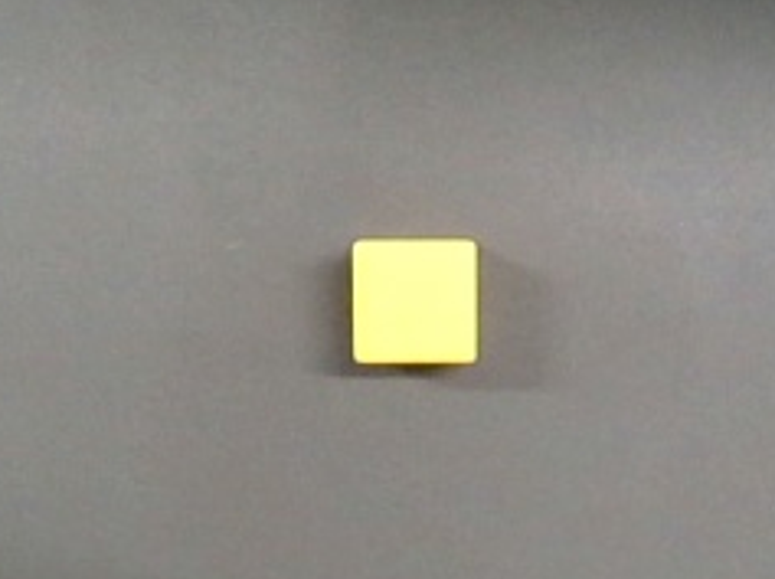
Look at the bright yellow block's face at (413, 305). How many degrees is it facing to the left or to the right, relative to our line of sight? 1° right.
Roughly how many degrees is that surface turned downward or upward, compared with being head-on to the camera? 2° up.
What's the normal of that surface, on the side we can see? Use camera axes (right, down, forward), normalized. x=0.00, y=-0.05, z=-1.00
